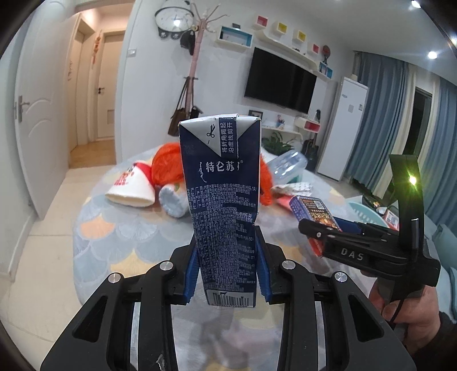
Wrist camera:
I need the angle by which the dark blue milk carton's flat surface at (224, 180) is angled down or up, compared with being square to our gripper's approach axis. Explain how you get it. Normal (right, down, forward): [-0.03, 0.27, -0.96]
Fingers: [-0.01, -0.25, 0.97]
Result: down by 1 deg
